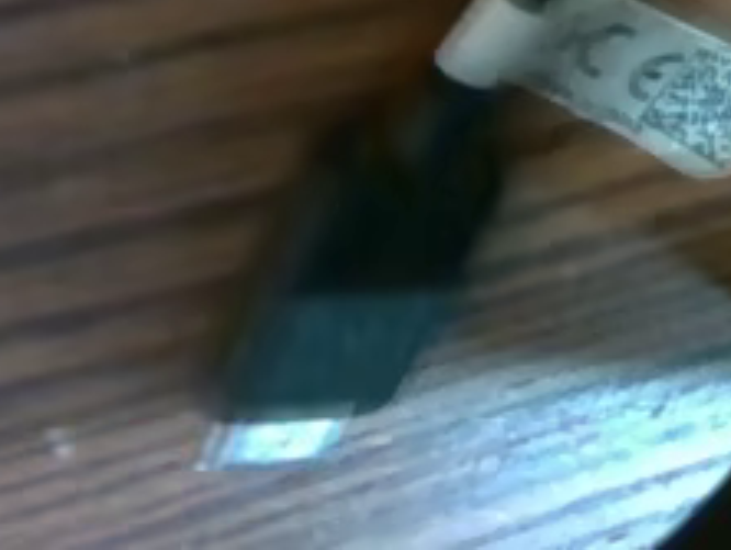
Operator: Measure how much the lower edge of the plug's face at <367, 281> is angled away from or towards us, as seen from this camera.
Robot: Away by 42°
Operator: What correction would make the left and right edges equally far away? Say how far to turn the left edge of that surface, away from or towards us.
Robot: Turn it towards us by 6°
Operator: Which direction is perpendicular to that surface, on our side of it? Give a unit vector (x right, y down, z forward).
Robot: [-0.07, 0.66, -0.75]
